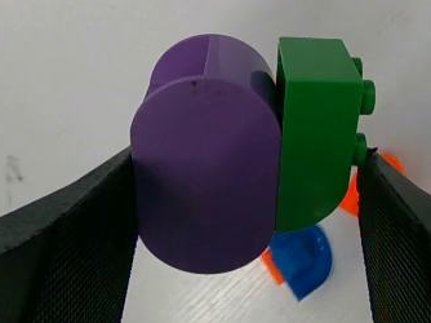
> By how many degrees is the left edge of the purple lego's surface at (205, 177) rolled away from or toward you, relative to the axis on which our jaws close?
1° toward
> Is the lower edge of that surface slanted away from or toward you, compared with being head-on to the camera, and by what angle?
31° away
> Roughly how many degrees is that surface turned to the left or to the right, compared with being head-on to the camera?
7° left
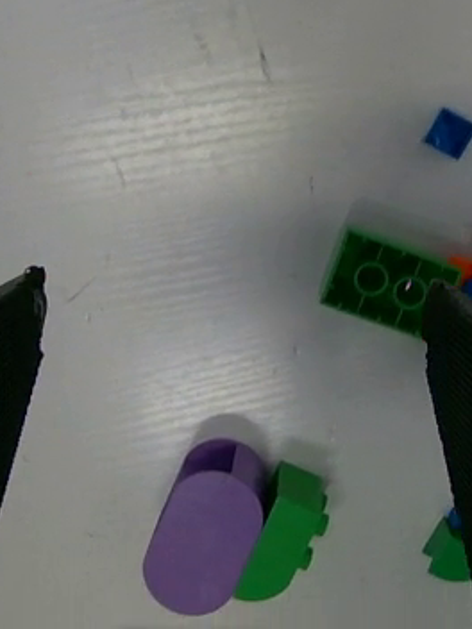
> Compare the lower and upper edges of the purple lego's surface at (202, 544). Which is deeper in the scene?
Lower
